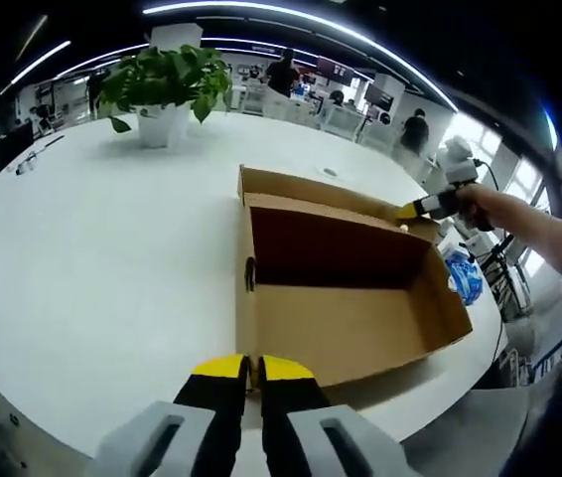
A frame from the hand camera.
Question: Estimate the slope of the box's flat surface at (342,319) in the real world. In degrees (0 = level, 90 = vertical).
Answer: 1 degree.

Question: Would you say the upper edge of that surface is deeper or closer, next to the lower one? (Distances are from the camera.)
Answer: Deeper.

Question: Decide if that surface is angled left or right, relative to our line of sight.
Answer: Right.

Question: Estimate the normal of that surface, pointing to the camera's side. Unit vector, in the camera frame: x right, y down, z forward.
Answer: [0.28, -0.69, -0.66]

